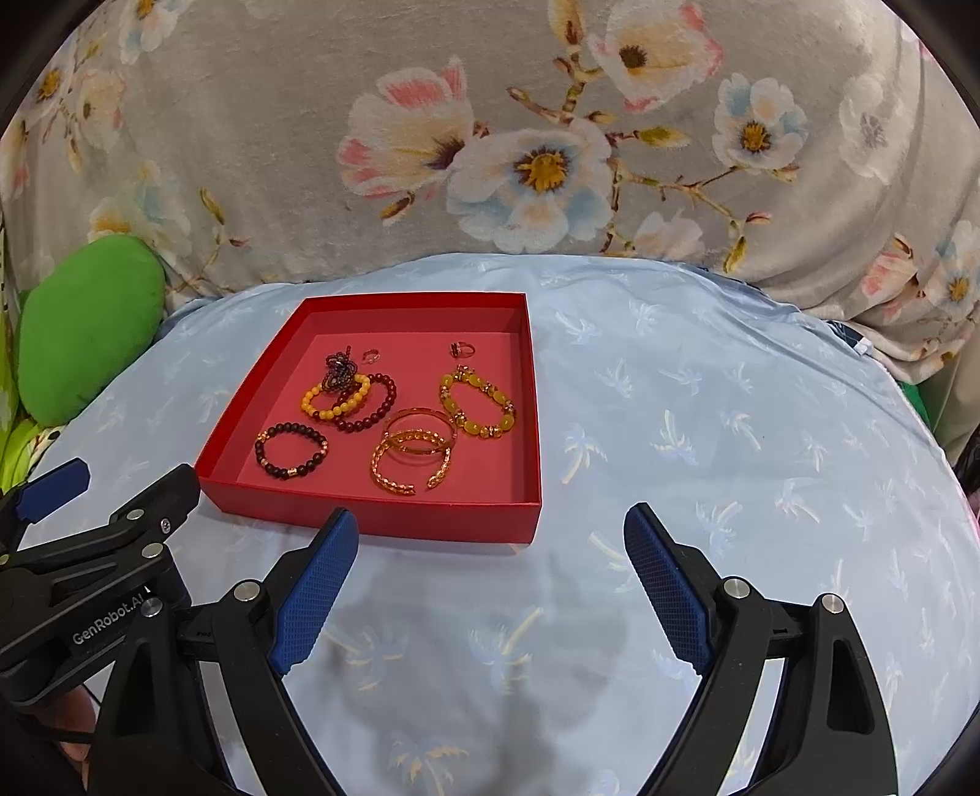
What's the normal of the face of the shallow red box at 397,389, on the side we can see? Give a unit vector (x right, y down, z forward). (0.01, -0.72, -0.69)
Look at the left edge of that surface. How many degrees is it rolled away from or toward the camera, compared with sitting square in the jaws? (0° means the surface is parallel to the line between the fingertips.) 1° toward
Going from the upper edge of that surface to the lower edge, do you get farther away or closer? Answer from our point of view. Closer
